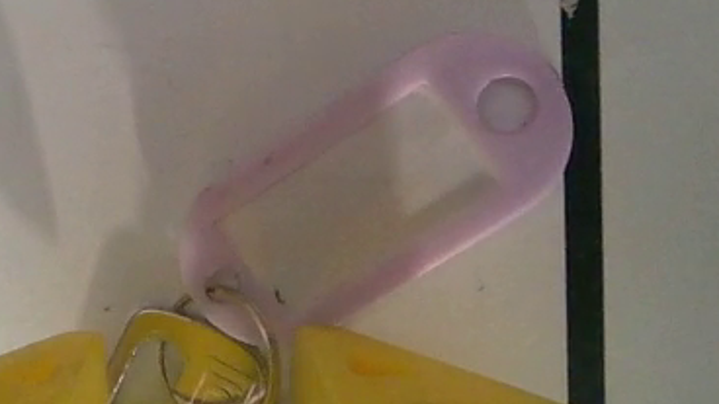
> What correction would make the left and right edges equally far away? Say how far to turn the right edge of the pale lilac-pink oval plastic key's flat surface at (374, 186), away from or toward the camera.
turn it away from the camera by 1 deg
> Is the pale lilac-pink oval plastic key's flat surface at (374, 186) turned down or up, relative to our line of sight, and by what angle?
down by 10 deg
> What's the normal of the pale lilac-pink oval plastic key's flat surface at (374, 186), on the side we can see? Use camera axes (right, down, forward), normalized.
x=-0.03, y=0.19, z=-0.98
